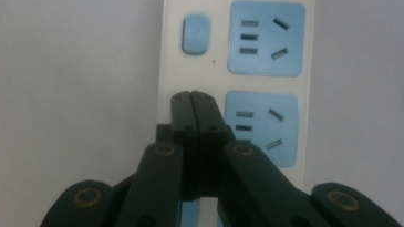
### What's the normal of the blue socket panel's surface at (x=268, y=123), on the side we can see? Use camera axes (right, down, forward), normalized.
(0.09, 0.10, -0.99)

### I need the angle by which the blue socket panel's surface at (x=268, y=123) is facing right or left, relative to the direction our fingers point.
left by 3°

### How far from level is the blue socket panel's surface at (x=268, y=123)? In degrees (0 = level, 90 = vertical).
0°

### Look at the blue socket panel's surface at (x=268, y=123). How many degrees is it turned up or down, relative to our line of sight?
down by 8°

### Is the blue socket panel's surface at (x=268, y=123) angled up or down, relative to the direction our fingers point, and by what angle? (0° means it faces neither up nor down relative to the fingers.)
up by 17°

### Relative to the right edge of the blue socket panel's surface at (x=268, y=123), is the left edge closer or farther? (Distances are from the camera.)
closer

